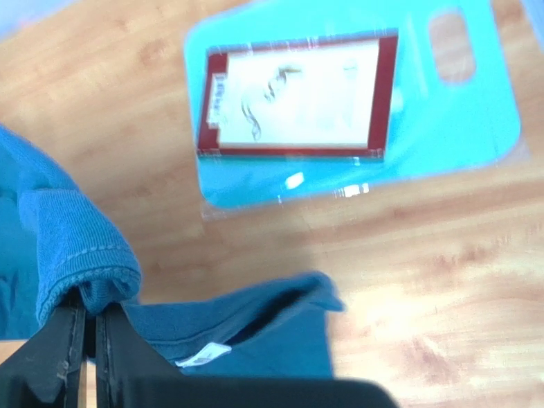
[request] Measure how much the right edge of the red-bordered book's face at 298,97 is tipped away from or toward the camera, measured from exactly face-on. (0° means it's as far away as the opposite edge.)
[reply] 5° toward the camera
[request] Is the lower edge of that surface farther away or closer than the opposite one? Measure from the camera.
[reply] Closer
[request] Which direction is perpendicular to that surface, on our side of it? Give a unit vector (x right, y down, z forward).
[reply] [-0.11, -0.19, -0.97]
